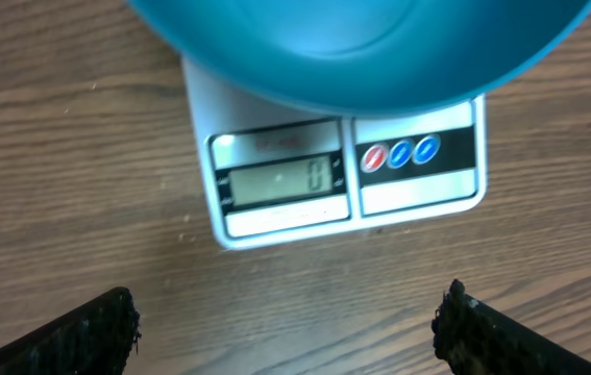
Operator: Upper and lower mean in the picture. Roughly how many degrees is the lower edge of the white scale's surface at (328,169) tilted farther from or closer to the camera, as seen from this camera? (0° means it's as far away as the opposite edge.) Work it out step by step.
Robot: Normal (right, down, forward): (0.09, 0.18, -0.98)
Result: 7 degrees farther
